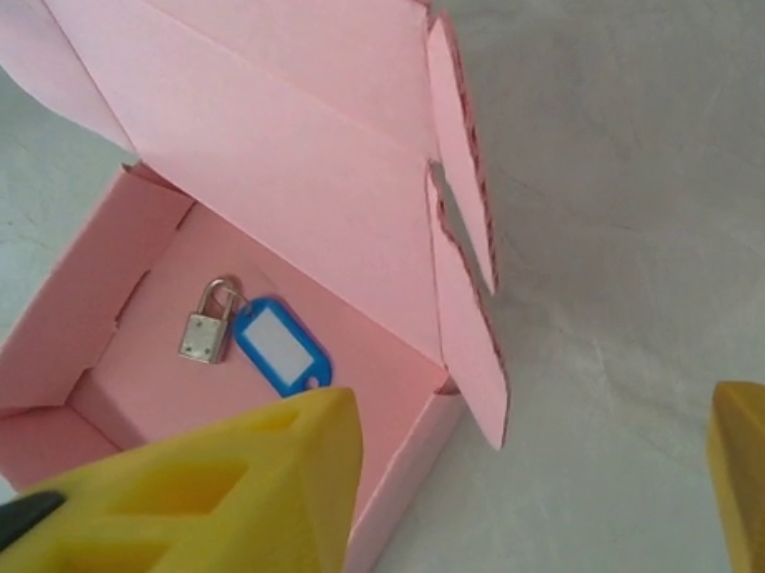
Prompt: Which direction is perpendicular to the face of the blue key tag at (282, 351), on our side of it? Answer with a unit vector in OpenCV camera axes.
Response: (-0.36, -0.08, -0.93)

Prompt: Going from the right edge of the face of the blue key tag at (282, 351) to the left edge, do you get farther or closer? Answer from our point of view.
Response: Farther.

